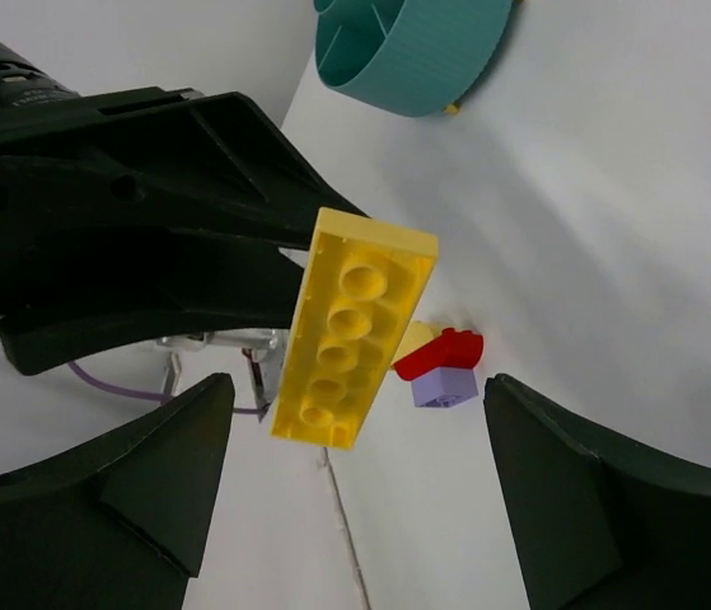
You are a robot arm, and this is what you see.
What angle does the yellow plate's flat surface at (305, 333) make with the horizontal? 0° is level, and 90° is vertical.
70 degrees

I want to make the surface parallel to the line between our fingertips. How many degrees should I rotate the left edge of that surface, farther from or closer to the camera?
turn it closer to the camera by 3 degrees

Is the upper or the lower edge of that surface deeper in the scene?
lower

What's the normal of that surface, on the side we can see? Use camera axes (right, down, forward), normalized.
(-0.06, 0.65, -0.76)

